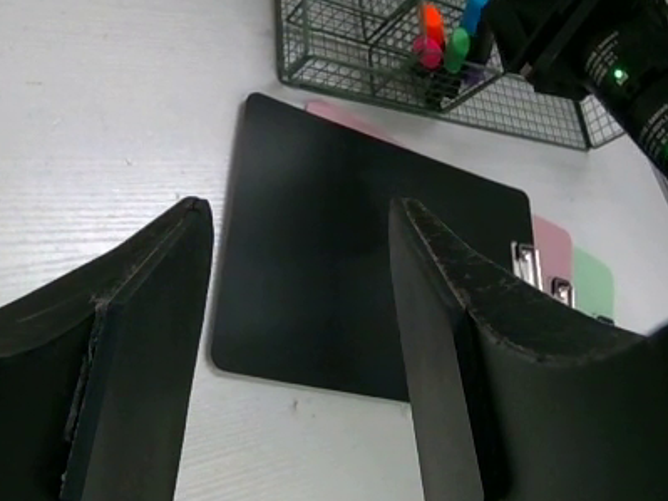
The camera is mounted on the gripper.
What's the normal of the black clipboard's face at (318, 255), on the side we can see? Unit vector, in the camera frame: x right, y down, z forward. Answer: x=0.51, y=-0.29, z=-0.81
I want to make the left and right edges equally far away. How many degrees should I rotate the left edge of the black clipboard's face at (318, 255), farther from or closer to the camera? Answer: turn it farther from the camera by 31°
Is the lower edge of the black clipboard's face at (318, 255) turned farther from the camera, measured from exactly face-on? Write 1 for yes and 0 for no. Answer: 0
